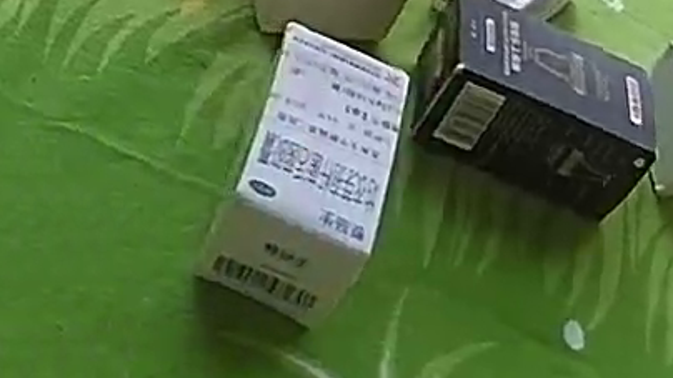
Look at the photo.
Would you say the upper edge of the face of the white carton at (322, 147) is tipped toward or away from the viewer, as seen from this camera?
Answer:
away from the viewer
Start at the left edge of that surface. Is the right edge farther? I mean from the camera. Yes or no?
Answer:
yes
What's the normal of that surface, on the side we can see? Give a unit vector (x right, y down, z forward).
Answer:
[0.37, -0.55, -0.75]
